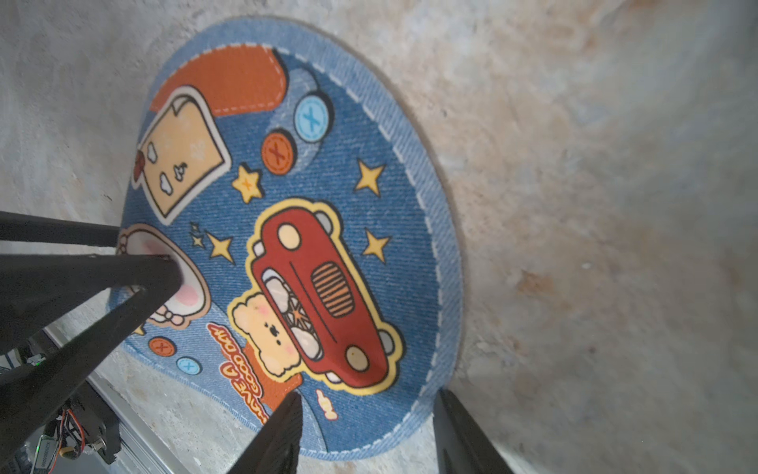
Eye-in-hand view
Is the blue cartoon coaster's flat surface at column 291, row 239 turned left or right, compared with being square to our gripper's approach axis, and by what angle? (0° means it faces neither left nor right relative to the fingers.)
23 degrees left
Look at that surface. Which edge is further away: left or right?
Left
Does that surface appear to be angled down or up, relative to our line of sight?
Down
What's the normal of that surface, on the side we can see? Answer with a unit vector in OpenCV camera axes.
(-0.37, 0.24, -0.90)
